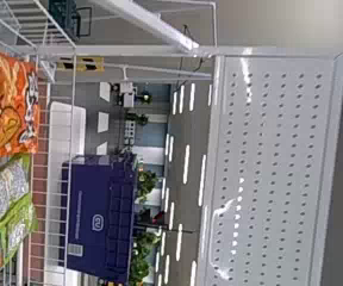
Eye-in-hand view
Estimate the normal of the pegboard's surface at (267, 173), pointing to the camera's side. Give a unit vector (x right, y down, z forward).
x=0.13, y=0.08, z=-0.99
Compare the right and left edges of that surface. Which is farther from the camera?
Right.
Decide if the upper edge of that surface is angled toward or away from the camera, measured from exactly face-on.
Toward.
